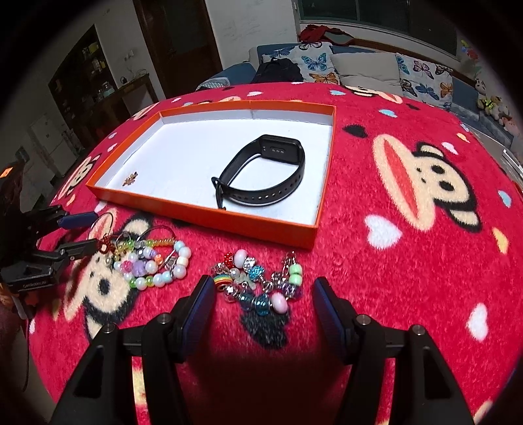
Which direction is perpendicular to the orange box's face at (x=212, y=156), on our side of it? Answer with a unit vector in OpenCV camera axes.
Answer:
(-0.13, -0.61, -0.78)
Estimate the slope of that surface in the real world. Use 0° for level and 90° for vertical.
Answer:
2 degrees
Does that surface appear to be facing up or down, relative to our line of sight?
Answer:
Up
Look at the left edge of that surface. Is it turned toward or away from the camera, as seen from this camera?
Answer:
Away
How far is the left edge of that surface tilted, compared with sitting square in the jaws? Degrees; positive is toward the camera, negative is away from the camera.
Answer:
-8
